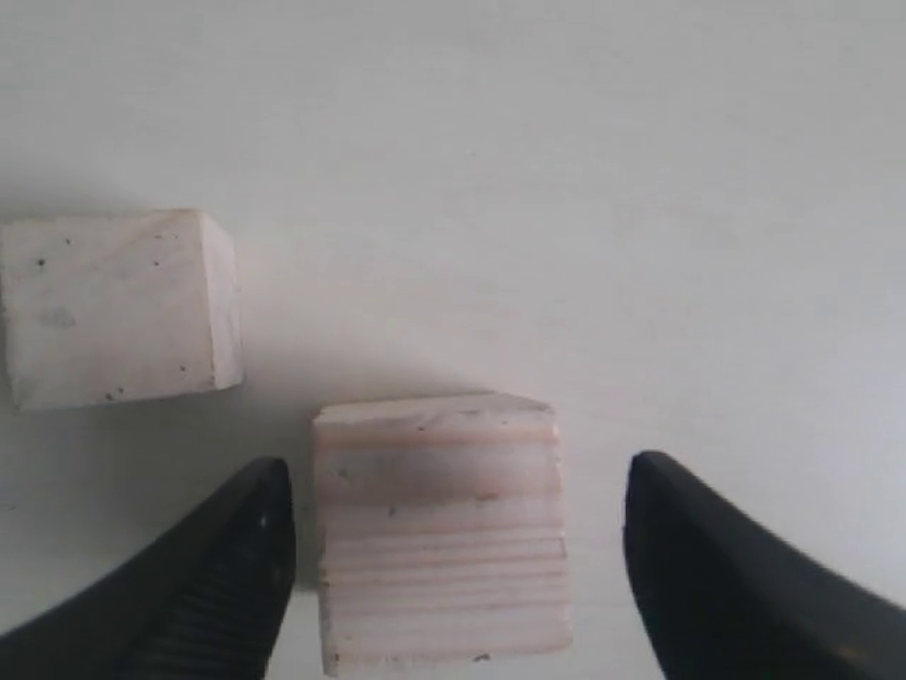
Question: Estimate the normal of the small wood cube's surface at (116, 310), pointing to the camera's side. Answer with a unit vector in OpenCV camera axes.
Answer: (0.13, 0.00, -0.99)

